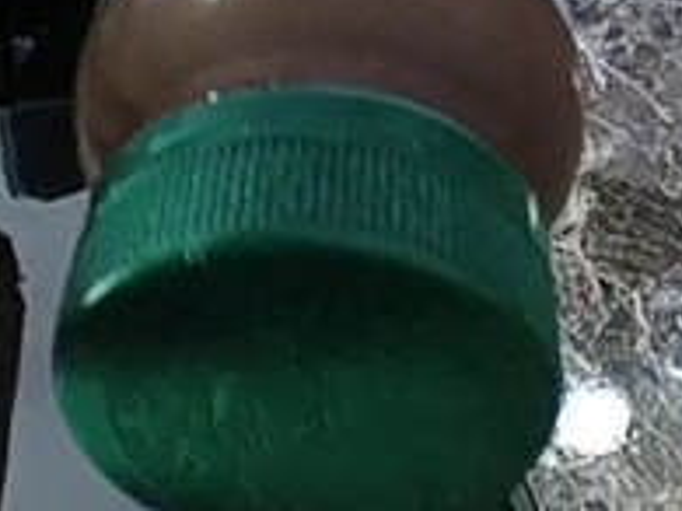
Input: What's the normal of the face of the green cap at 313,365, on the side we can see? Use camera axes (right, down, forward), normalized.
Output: (-0.03, 0.48, -0.87)
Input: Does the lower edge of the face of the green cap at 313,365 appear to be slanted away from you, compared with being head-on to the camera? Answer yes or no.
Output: Yes.
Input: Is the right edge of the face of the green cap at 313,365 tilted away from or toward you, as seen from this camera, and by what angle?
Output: Toward me by 4 degrees.
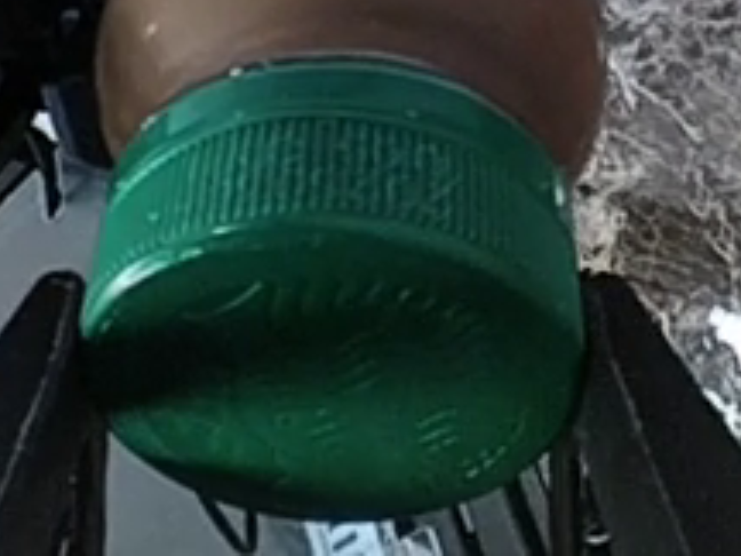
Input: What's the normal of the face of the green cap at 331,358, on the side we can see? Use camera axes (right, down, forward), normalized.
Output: (-0.02, 0.65, -0.76)
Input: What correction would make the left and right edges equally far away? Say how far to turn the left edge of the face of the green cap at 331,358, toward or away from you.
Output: Turn it toward me by 4 degrees.
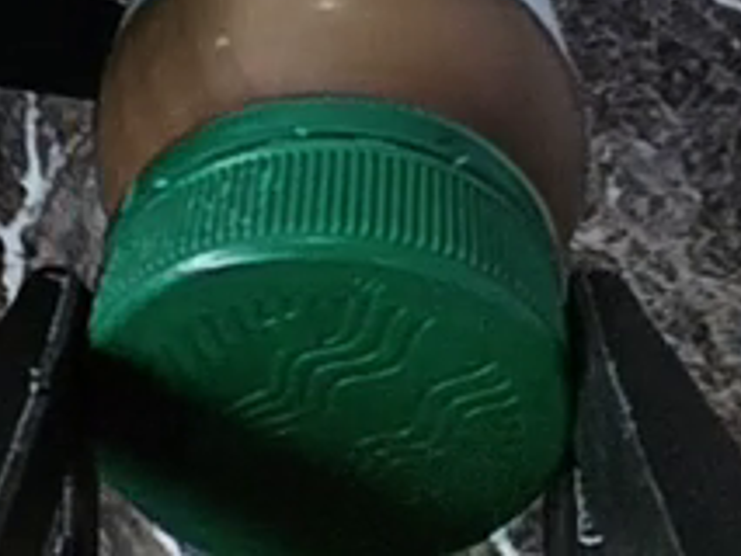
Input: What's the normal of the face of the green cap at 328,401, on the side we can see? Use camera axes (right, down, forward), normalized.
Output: (0.00, 0.55, -0.84)
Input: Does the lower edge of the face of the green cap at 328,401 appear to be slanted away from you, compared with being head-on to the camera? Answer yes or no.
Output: Yes.
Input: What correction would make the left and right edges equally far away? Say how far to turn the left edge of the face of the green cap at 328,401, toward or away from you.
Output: Turn it toward me by 2 degrees.
